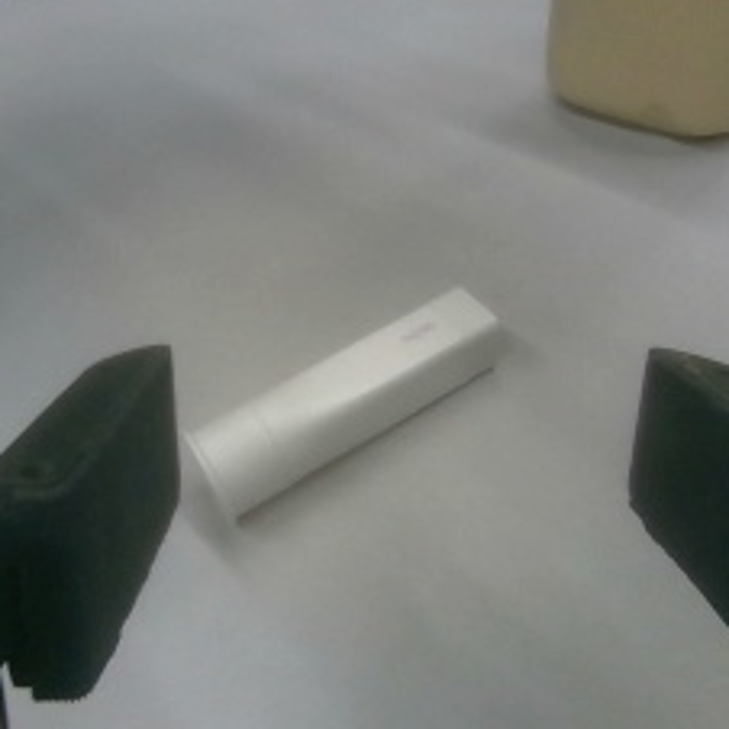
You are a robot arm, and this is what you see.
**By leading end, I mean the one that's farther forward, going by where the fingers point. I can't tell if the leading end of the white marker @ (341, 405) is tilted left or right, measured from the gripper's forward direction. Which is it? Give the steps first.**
Ends: right (496, 315); left (182, 496)
Axis, left to right (right, down, forward): [0.82, -0.46, 0.33]
Fingers: [-0.04, -0.34, 0.94]
Result: right

